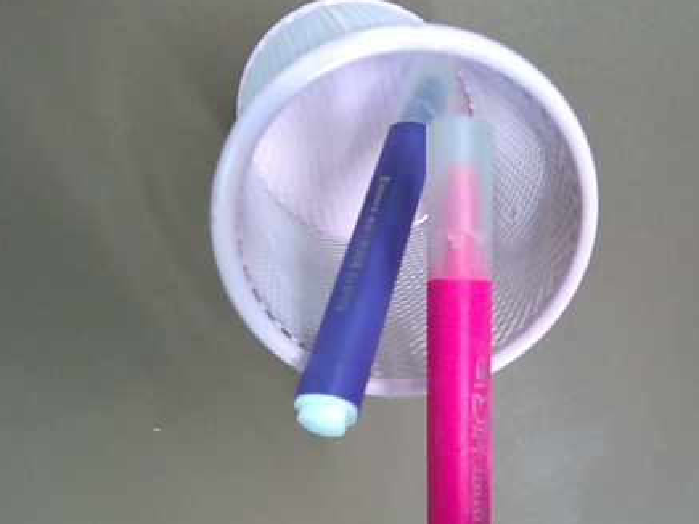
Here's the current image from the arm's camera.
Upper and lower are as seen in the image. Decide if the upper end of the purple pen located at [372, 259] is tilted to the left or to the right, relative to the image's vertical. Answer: Right.
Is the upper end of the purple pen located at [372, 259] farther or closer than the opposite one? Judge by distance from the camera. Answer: Farther.
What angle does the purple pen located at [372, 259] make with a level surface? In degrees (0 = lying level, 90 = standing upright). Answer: 55 degrees.
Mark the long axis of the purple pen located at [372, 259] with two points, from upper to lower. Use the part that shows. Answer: [428, 72] and [319, 435]
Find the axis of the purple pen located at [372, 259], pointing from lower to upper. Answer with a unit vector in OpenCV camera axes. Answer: x=0.26, y=-0.76, z=0.60
